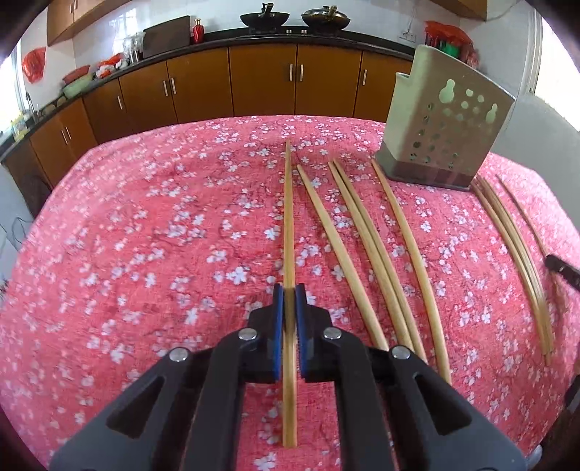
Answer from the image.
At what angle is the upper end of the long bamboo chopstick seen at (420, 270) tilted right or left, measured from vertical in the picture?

Left by 18°.

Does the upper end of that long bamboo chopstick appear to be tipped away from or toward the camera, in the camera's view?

Away from the camera.

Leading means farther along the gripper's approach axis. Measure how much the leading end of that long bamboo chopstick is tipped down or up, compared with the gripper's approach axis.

Up by 37°.

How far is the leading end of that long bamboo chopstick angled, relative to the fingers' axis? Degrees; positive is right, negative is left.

-1

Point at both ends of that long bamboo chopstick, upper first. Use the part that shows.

(372, 160) and (445, 385)

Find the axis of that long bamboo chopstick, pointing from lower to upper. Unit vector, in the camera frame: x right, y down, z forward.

x=-0.02, y=-0.79, z=0.62

